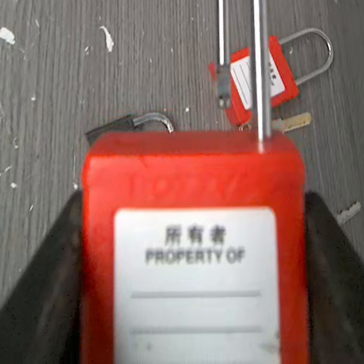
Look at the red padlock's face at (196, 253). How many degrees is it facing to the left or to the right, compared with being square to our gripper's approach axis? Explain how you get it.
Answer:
Normal (right, down, forward): x=-0.01, y=0.24, z=-0.97
Fingers: x=0.01, y=-0.79, z=0.62
Result: 1° to the right
